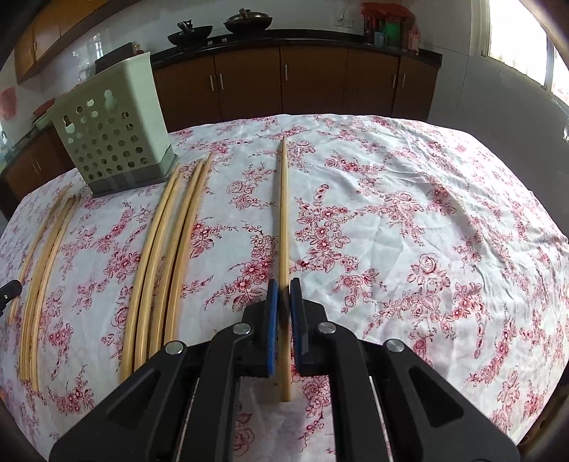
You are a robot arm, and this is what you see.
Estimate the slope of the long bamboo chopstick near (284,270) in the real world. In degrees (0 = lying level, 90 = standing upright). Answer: 1 deg
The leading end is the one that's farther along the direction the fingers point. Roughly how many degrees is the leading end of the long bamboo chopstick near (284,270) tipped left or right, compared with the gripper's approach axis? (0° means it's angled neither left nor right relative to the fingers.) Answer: 0 deg
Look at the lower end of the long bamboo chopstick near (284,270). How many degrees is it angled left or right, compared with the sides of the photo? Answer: 0 deg
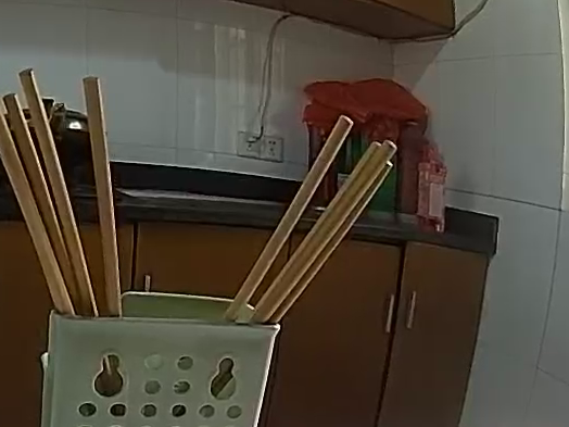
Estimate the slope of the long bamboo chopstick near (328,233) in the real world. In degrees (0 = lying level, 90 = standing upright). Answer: 61 deg
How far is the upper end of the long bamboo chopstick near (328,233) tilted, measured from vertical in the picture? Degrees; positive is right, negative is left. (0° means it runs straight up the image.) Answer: 35
